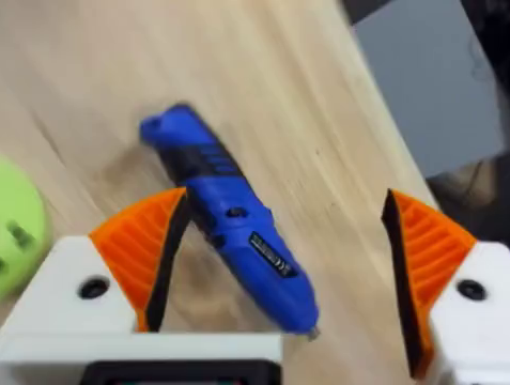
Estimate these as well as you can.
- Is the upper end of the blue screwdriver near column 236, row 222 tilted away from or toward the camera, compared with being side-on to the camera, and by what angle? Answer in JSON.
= {"direction": "toward", "degrees": 9}
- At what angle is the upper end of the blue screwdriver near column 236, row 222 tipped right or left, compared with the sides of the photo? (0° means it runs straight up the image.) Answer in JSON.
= {"direction": "left", "degrees": 33}
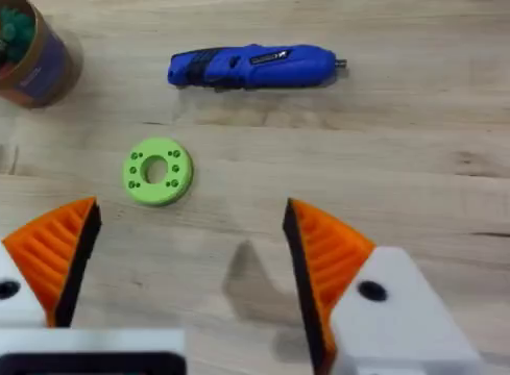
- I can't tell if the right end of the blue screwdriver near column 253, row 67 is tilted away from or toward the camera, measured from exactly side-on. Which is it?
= Toward
